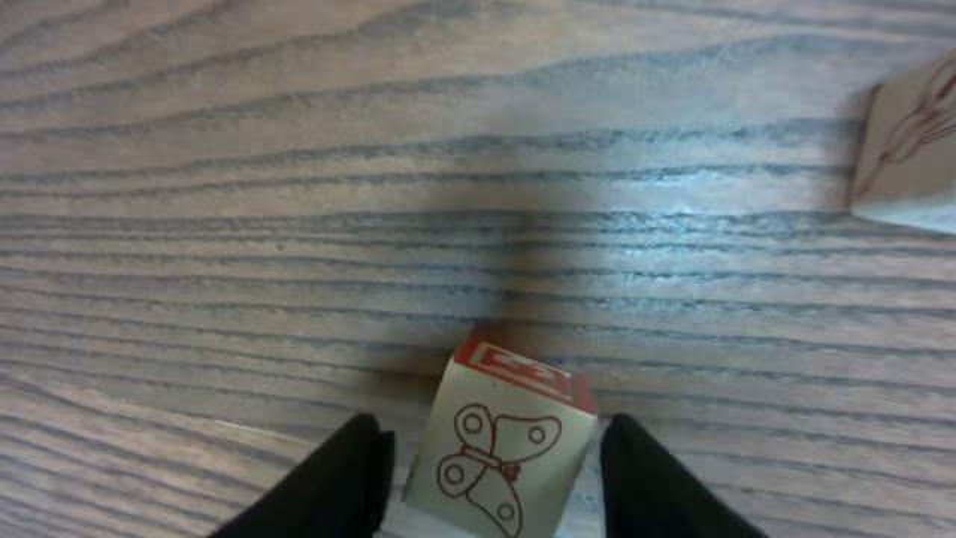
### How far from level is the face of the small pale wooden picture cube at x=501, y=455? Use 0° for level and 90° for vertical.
4°

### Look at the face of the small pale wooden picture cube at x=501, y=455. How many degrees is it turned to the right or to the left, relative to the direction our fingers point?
Left by 6°

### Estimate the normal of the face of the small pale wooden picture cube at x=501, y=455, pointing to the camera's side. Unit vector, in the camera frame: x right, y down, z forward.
x=-0.09, y=-0.04, z=-0.99

